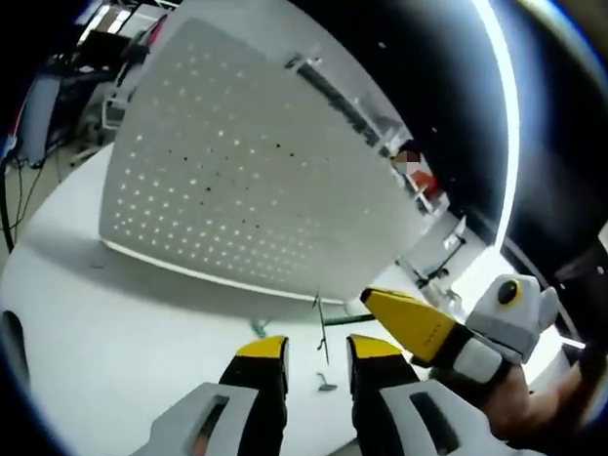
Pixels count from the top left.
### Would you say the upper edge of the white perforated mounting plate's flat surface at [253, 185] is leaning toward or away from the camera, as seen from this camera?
Toward.

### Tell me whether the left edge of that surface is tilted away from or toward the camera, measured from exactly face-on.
Toward.

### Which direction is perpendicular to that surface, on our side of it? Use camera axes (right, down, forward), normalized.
(0.34, 0.60, -0.73)

